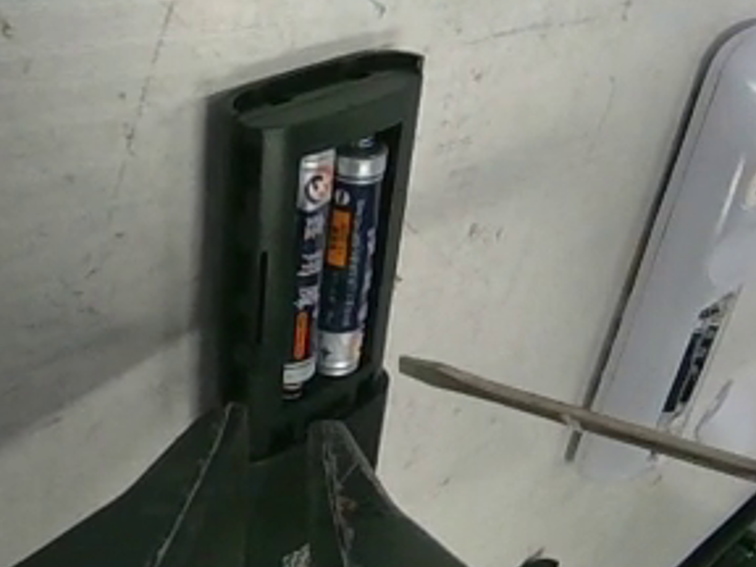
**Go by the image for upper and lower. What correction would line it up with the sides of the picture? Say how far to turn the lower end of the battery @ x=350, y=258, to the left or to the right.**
Turn it 6 degrees right.

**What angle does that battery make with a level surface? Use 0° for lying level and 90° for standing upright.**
1 degree.

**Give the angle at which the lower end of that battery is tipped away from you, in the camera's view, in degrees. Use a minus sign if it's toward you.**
32

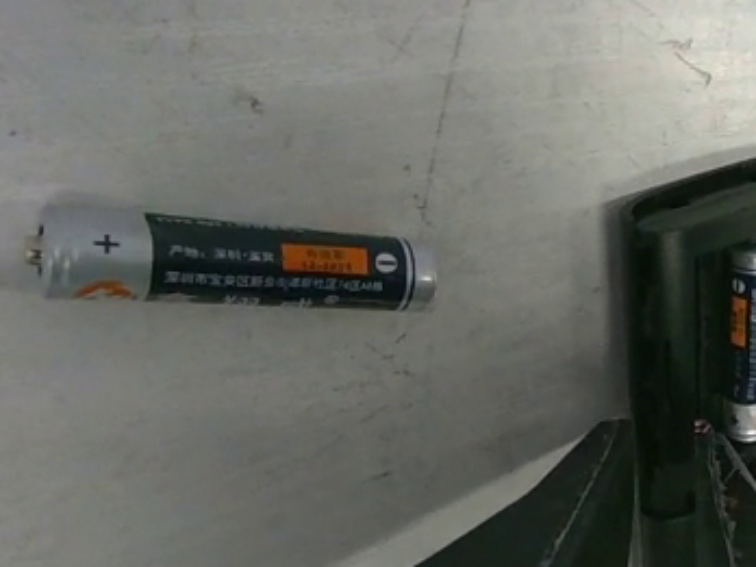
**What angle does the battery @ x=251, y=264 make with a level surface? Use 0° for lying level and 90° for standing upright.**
2 degrees.

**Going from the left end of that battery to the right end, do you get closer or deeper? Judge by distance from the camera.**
Deeper.

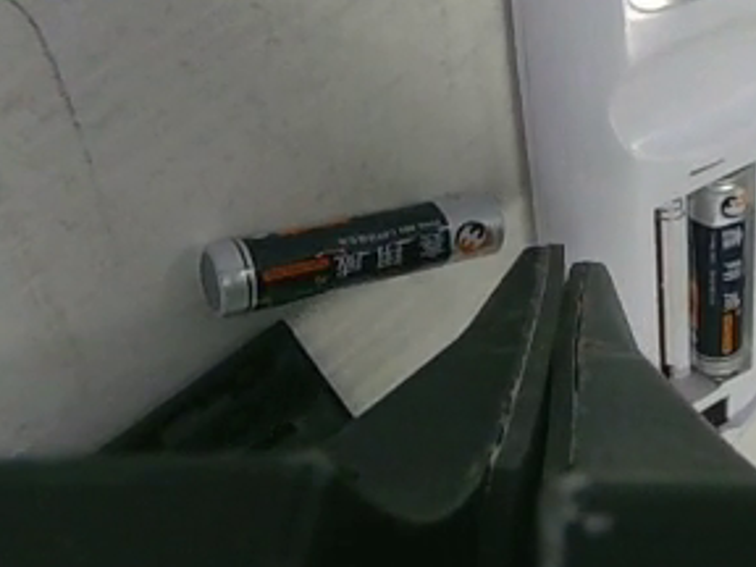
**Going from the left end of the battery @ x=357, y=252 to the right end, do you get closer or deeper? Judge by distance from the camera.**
Deeper.

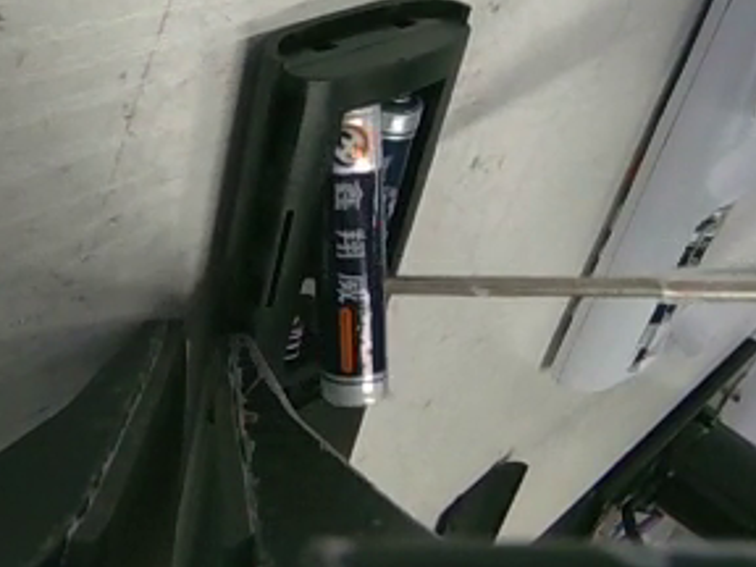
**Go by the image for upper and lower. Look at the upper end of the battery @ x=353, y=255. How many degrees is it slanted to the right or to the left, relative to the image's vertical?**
1 degree right.

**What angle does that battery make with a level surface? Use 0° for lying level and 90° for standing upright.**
10 degrees.

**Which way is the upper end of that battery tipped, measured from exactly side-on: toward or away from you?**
Toward.

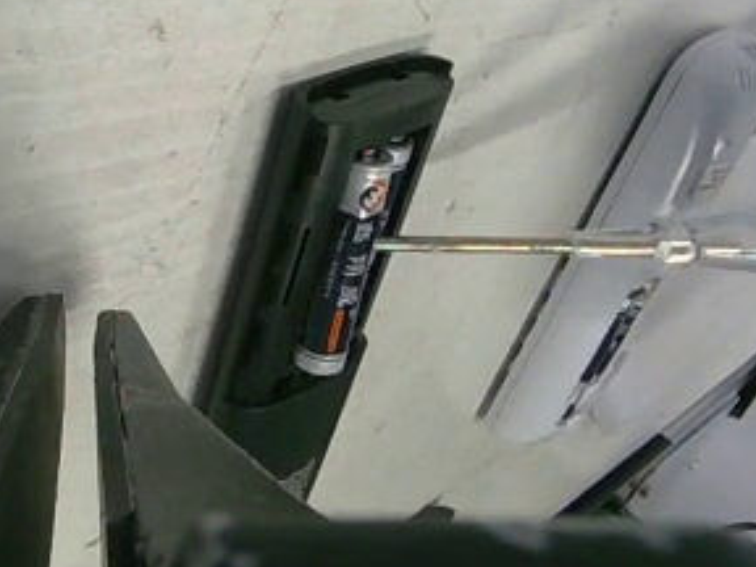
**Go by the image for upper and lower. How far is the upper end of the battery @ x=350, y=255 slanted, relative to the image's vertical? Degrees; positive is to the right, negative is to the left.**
17

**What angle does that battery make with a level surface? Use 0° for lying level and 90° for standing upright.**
5 degrees.

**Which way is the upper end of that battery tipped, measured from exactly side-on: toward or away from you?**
Toward.

